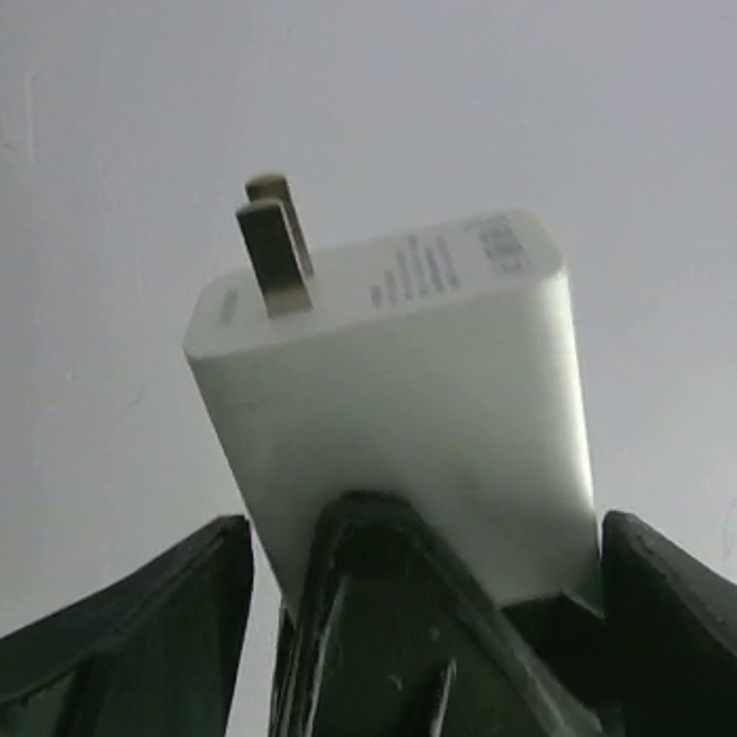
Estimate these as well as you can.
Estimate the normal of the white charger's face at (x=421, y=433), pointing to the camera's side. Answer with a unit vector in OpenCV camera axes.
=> [0.06, 0.49, -0.87]
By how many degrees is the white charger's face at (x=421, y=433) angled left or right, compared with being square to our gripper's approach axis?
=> right by 7°
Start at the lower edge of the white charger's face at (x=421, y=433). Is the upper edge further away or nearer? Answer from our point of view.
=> nearer
